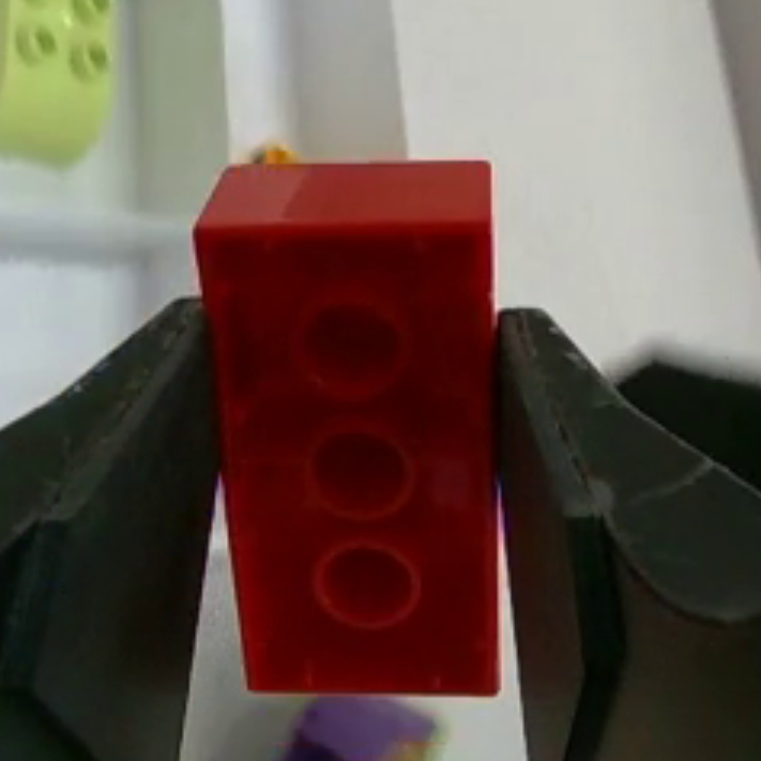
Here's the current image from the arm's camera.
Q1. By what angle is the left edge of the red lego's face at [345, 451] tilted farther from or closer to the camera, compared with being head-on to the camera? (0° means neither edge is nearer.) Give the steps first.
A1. Normal (right, down, forward): [-0.08, 0.47, -0.88]
Result: 7 degrees farther.

